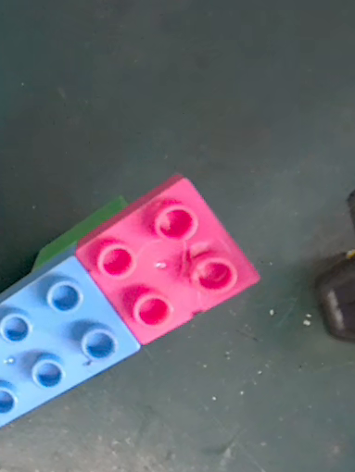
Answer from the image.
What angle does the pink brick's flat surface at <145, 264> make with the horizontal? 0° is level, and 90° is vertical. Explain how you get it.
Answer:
Normal (right, down, forward): (0.29, -0.01, -0.96)
Up: (0.60, -0.24, -0.77)
Result: 25°.
